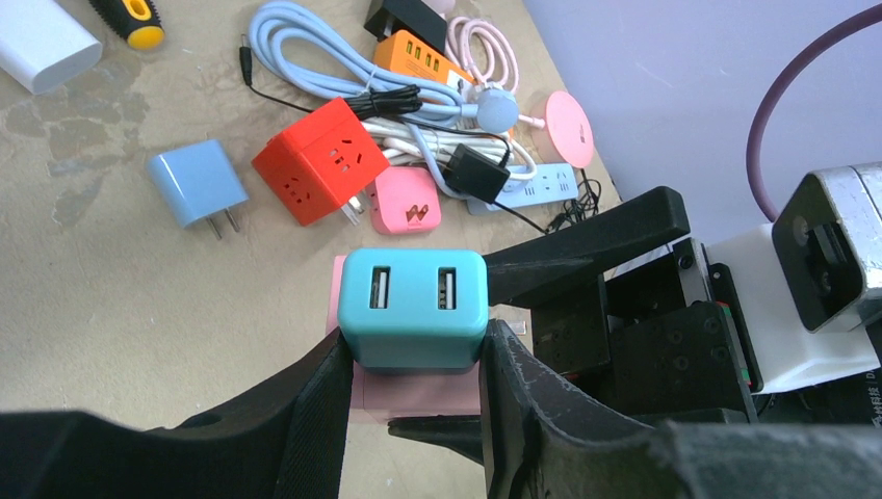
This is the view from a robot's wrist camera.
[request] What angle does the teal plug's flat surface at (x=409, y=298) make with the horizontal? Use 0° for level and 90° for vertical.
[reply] 42°
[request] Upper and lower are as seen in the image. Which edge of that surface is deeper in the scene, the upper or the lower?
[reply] Upper
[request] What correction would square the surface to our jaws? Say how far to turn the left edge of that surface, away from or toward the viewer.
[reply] Turn it 1° toward the viewer
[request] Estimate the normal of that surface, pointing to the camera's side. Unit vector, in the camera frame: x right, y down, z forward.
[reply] [-0.02, -0.41, -0.91]
